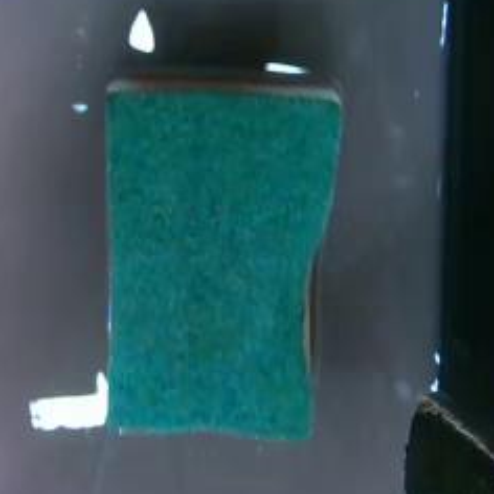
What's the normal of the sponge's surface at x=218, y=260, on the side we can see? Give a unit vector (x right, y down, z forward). (0.05, 0.37, -0.93)
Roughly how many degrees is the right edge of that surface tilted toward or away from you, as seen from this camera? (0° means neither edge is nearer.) away by 1°
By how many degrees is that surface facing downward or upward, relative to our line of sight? down by 23°
